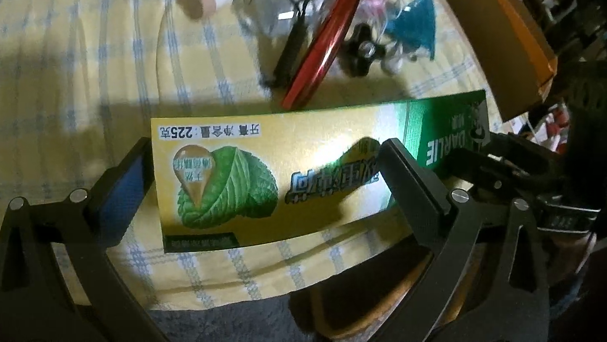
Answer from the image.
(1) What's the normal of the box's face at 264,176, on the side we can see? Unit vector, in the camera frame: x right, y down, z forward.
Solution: x=0.41, y=0.27, z=-0.87
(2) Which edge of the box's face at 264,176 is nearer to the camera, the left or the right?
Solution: the left edge
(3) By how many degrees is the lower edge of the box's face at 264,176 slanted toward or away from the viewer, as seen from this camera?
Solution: 18° away from the viewer
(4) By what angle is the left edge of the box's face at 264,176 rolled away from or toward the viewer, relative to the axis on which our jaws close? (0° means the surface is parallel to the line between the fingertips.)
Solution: 16° toward the viewer
